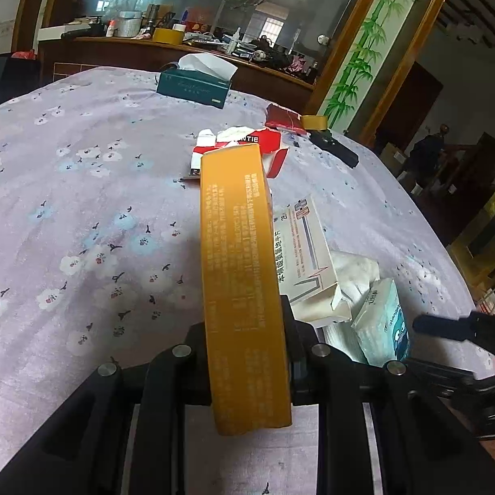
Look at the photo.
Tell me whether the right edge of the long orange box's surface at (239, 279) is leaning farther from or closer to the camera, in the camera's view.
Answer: closer to the camera
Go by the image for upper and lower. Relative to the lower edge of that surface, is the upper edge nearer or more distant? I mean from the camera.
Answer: more distant
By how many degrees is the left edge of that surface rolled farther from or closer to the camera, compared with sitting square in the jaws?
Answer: farther from the camera by 7°
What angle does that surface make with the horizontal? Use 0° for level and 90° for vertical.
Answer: 35°
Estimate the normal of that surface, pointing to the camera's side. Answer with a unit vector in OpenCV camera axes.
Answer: x=-0.13, y=-0.32, z=-0.94
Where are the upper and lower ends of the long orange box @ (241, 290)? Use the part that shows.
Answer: (230, 146) and (255, 433)
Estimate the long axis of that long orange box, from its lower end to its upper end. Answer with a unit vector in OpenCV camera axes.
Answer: x=-0.09, y=-0.94, z=0.34
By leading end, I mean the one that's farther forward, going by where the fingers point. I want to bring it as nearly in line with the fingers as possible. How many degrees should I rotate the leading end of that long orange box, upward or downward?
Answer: turn it downward by 53°
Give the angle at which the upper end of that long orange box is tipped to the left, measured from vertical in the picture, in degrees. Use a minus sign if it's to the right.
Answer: 5
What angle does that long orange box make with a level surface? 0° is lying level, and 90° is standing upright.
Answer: 19°
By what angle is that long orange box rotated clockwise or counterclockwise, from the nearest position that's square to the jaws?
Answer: counterclockwise by 7°
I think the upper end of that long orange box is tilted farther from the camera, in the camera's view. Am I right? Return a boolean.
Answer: true
